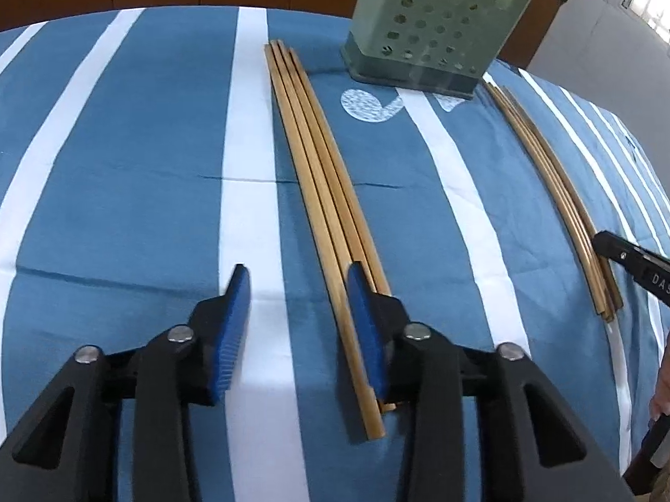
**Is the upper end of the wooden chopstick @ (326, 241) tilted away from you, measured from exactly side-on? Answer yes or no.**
yes

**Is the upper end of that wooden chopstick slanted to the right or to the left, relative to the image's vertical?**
left

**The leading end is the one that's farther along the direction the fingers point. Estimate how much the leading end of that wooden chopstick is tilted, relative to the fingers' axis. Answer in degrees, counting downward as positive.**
-41

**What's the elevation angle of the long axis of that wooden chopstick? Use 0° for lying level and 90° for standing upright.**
1 degree

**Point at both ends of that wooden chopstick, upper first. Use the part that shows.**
(274, 42) and (373, 439)

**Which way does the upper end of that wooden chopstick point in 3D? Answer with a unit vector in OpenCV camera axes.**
x=-0.23, y=-0.90, z=0.36

